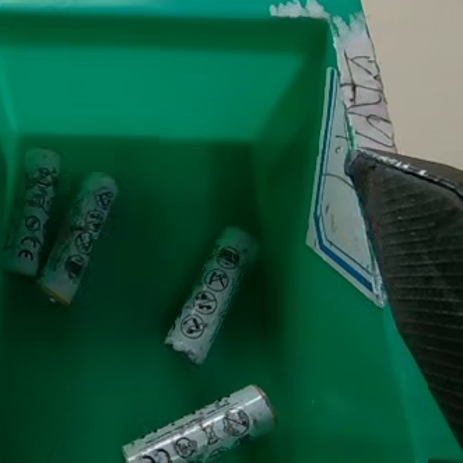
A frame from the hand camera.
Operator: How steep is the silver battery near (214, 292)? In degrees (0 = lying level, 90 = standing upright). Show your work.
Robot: Ends: lower (182, 354); upper (245, 232)
Axis, upper to lower (right, down, forward): [-0.44, 0.83, -0.34]
Up: [0.27, -0.29, -0.92]
Result: 3°.
